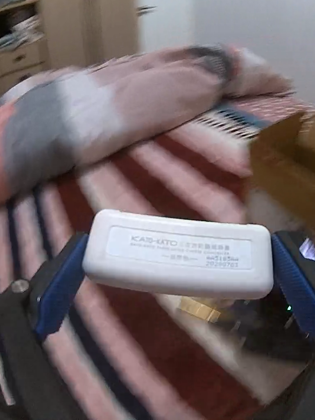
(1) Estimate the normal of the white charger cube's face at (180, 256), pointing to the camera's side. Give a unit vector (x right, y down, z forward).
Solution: (0.02, -0.53, -0.85)
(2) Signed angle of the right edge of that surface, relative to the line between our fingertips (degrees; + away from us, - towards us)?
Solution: 4
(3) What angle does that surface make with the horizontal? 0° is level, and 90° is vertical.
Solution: 16°
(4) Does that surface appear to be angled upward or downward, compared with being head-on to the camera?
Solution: Up
